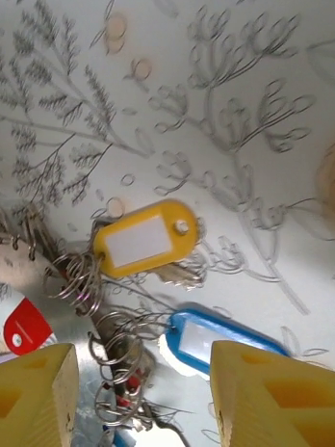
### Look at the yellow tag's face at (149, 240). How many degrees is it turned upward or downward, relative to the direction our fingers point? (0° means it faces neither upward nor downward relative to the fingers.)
16 degrees up

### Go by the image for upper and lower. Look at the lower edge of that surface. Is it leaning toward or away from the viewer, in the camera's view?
Away

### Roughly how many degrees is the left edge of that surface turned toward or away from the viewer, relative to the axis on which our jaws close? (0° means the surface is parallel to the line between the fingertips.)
33 degrees away

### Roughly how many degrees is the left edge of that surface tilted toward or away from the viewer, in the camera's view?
32 degrees away

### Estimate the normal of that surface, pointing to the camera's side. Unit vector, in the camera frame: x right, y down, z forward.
x=-0.48, y=0.16, z=-0.86

